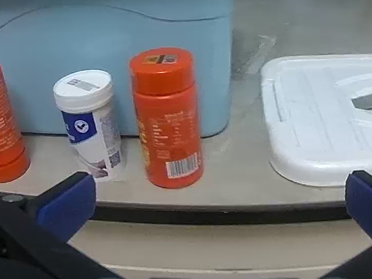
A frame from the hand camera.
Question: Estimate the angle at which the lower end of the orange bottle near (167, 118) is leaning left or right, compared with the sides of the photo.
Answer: Right by 7 deg.

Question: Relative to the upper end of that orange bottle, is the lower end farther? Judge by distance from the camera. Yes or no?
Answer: Yes.

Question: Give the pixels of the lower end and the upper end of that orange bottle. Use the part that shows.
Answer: (176, 188) and (159, 48)

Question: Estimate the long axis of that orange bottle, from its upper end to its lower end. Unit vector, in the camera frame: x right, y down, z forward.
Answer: x=0.09, y=0.86, z=0.50

